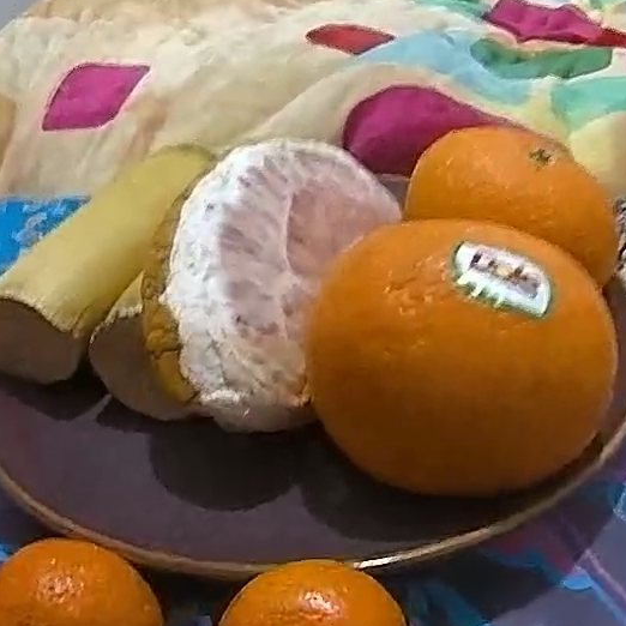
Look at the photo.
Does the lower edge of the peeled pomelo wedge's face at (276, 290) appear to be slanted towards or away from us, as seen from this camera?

Towards us.

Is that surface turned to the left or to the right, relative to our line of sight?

To the right.

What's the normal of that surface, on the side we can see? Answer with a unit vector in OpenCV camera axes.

x=0.61, y=-0.45, z=-0.65

